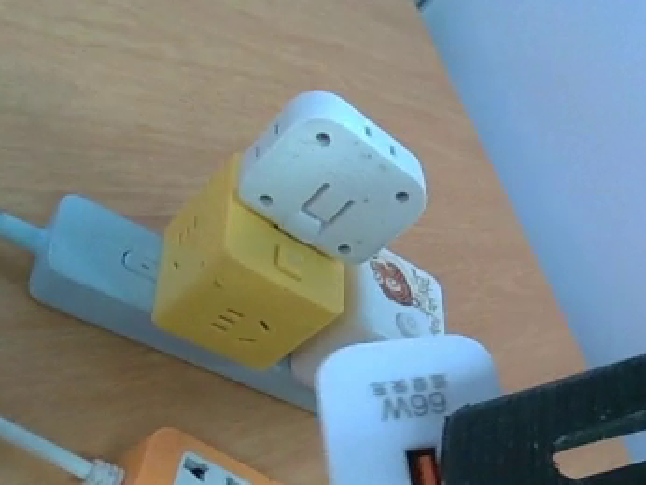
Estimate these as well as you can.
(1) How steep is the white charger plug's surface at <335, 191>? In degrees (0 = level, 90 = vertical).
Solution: 86 degrees
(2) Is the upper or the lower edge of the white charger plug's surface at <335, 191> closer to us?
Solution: upper
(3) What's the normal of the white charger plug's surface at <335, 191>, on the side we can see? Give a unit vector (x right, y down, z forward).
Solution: [0.01, 0.67, -0.74]
